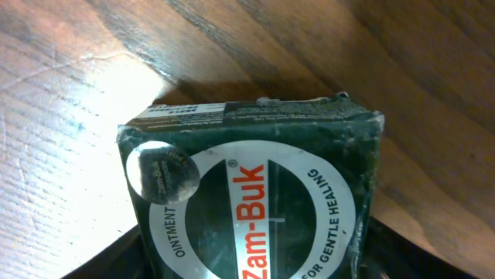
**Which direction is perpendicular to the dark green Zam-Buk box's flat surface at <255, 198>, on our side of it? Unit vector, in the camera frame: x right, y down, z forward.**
x=-0.01, y=0.35, z=-0.94

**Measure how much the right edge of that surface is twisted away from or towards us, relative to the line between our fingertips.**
0°

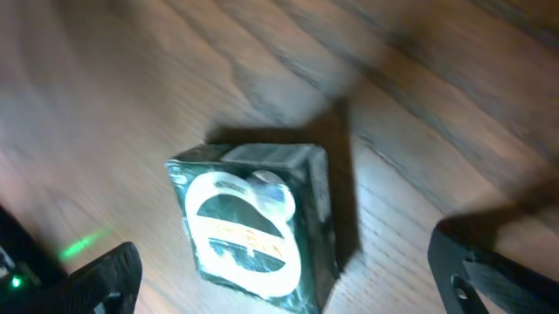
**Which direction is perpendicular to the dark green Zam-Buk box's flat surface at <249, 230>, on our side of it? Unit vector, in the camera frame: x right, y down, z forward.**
x=-0.48, y=0.34, z=-0.81

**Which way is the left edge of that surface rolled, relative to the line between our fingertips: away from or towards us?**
away from us

